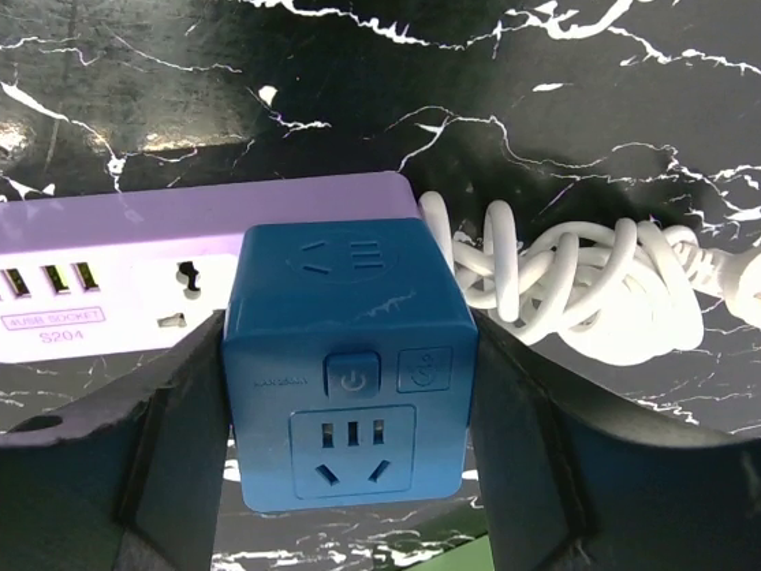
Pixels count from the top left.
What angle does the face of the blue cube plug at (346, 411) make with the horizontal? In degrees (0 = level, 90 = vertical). 16 deg.
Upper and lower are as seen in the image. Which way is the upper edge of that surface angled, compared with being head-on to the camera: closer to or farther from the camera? Closer.
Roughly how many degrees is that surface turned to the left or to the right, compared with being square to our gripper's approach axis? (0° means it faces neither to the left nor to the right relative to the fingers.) Right by 8 deg.
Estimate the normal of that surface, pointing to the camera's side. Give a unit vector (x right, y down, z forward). x=0.16, y=0.45, z=-0.88
